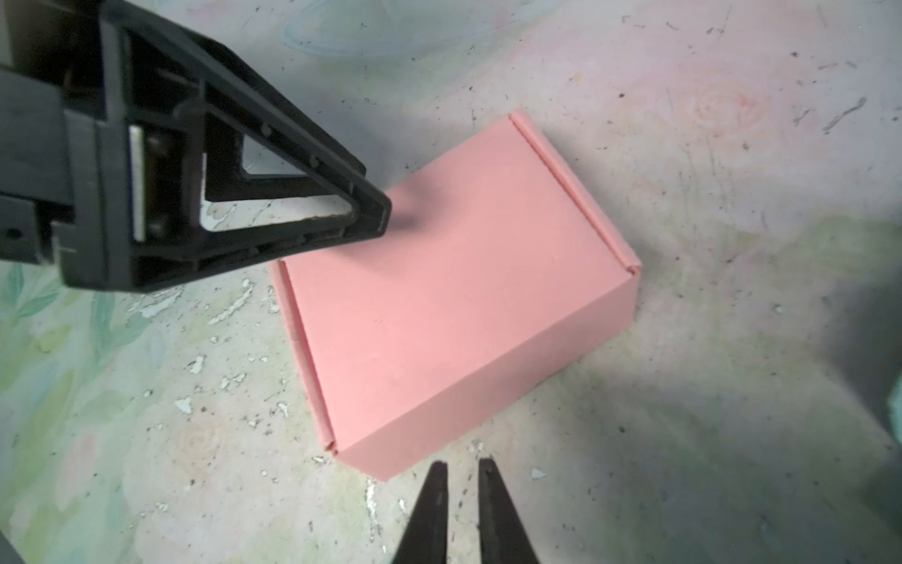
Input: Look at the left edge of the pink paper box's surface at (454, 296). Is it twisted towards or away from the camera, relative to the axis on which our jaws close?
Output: away
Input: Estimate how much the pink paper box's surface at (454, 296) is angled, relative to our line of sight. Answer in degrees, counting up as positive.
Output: 20
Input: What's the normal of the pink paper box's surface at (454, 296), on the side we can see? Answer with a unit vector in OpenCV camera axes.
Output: [-0.22, -0.37, -0.90]
